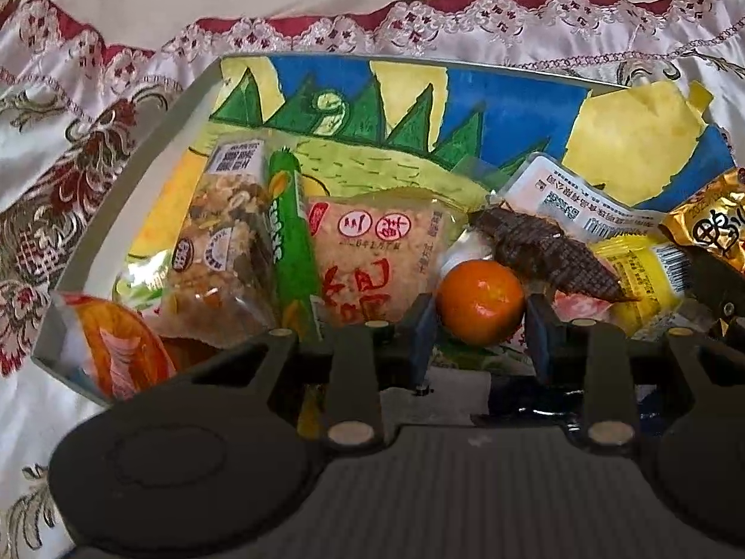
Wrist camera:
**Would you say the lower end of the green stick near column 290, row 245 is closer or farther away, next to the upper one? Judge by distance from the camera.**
Closer.

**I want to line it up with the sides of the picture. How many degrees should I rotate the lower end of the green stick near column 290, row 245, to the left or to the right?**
Turn it 7 degrees left.

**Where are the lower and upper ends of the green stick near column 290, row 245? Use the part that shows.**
column 305, row 341 and column 282, row 148

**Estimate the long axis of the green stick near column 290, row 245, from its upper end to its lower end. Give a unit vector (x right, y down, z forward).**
x=0.22, y=0.75, z=-0.62

